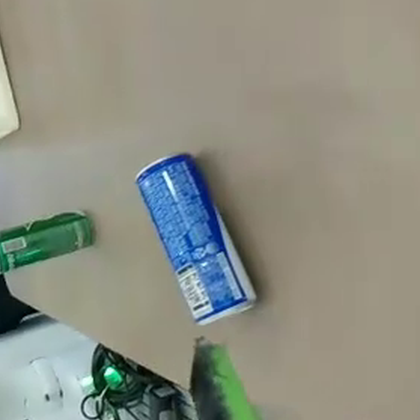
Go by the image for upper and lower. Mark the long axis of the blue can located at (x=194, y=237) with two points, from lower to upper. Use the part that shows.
(x=225, y=317) and (x=161, y=158)
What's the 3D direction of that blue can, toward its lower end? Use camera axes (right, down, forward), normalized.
[0.38, 0.90, -0.20]
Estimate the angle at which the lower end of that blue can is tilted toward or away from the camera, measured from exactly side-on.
toward by 9°
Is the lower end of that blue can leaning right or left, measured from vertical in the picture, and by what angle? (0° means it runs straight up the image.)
right by 22°
